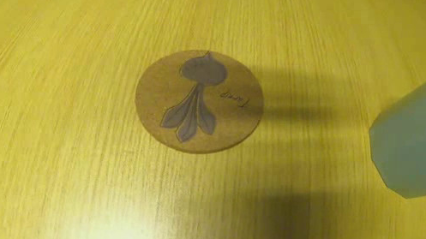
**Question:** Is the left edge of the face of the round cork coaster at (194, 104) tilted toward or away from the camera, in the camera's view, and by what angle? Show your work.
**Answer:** Normal (right, down, forward): x=0.11, y=-0.43, z=-0.89
Result: 3 degrees toward

